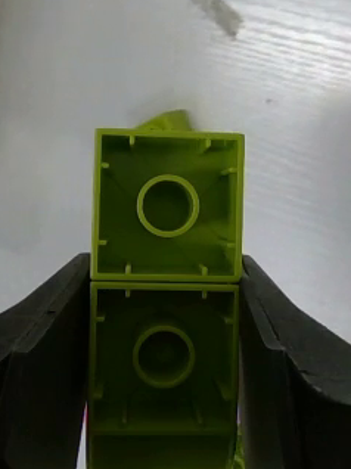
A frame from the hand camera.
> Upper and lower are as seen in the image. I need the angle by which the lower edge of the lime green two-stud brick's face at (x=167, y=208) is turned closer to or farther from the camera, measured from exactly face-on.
5 deg closer
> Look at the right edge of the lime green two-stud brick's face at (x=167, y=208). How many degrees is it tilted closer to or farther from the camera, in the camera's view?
2 deg farther
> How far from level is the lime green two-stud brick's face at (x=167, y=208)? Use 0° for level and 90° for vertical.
36 deg
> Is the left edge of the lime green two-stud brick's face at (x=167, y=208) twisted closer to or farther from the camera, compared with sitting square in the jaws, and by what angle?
4 deg closer
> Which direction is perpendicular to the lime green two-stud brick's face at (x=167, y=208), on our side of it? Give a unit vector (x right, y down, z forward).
[0.04, -0.04, -1.00]
